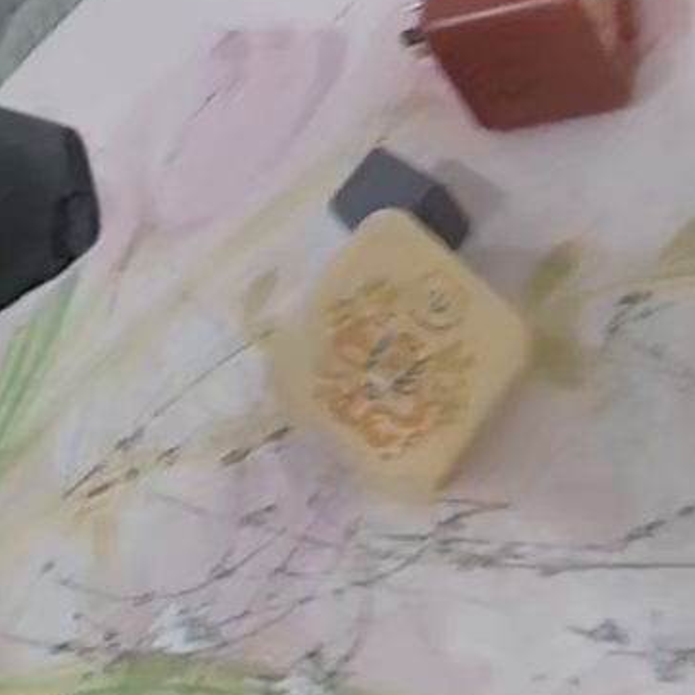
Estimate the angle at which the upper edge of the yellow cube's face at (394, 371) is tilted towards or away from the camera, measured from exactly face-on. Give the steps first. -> Normal (right, down, forward): (0.03, -0.06, -1.00)
Result: away by 2 degrees
